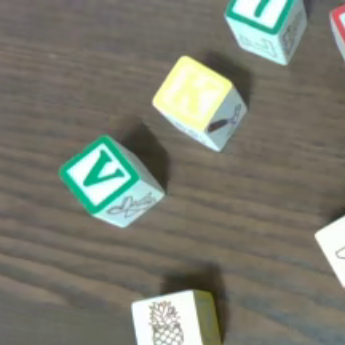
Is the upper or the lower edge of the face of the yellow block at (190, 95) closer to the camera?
lower
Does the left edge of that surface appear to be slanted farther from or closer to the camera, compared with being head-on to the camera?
farther
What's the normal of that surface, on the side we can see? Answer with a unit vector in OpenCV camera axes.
(-0.39, -0.25, -0.89)
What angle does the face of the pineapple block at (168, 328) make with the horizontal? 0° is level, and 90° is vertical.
1 degree
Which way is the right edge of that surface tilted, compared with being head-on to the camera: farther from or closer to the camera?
closer
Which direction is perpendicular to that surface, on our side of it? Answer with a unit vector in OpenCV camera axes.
(-0.36, -0.27, -0.89)
